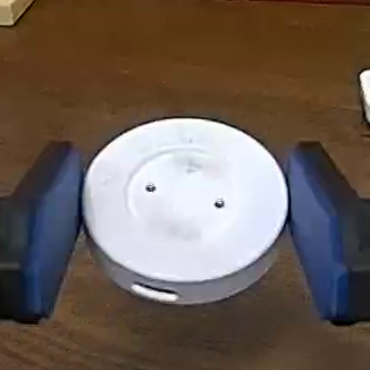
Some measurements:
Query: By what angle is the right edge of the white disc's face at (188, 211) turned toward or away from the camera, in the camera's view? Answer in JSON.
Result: {"direction": "toward", "degrees": 3}
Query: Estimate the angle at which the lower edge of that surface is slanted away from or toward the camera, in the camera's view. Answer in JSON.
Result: {"direction": "toward", "degrees": 36}
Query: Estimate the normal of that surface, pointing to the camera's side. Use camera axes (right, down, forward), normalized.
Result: [-0.05, -0.62, -0.79]
